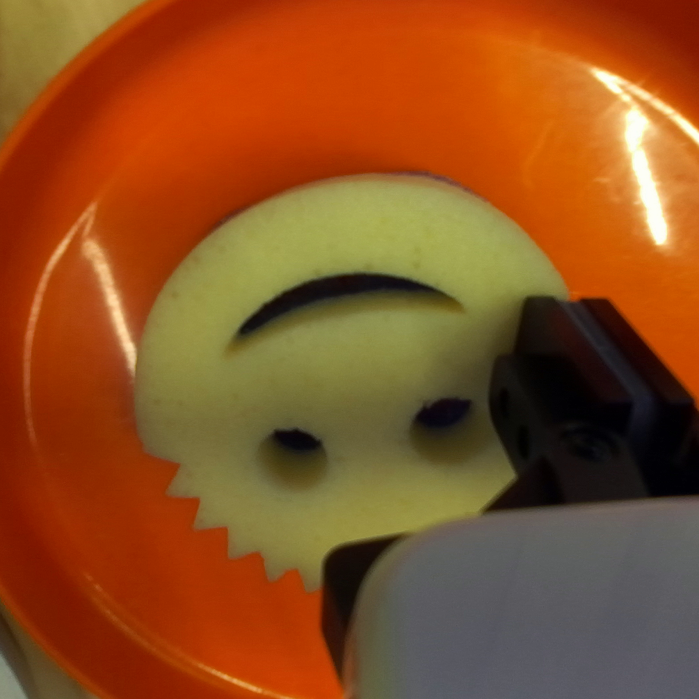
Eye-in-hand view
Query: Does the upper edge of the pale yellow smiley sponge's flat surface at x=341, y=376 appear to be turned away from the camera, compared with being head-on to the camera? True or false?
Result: false
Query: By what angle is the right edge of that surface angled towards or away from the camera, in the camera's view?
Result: away from the camera by 3°
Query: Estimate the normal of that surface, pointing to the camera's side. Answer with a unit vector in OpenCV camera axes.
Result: (0.05, 0.43, -0.90)
